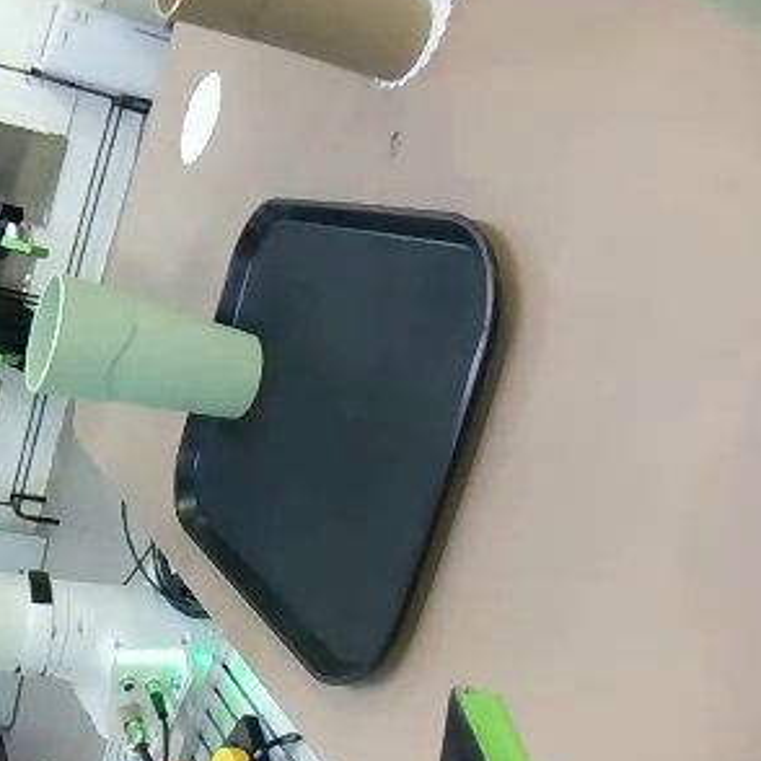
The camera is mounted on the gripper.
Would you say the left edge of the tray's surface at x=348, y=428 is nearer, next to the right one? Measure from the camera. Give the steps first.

Normal (right, down, forward): (-0.82, -0.21, -0.54)
Result: Nope.

